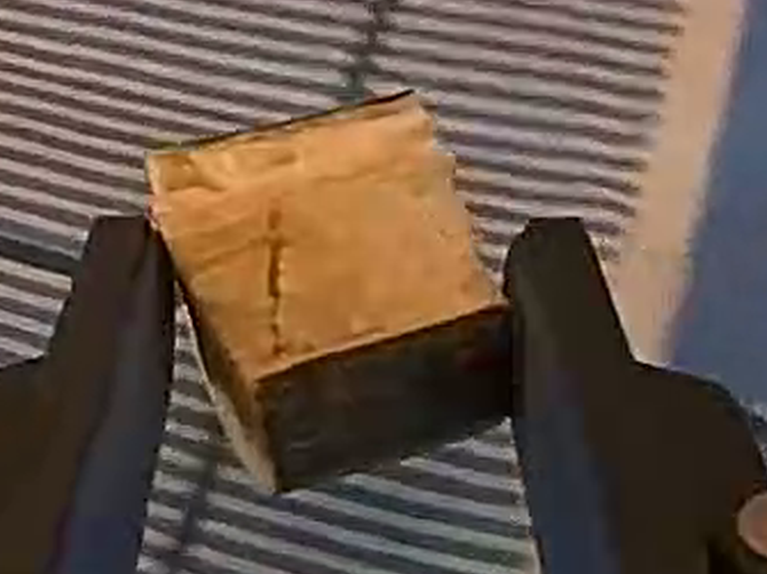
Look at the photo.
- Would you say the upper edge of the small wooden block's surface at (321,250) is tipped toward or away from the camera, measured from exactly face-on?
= Away.
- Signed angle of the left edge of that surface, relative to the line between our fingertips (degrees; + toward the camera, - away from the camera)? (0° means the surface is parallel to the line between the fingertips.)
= -3
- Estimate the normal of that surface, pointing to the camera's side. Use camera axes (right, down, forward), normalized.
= x=-0.02, y=-0.47, z=-0.88
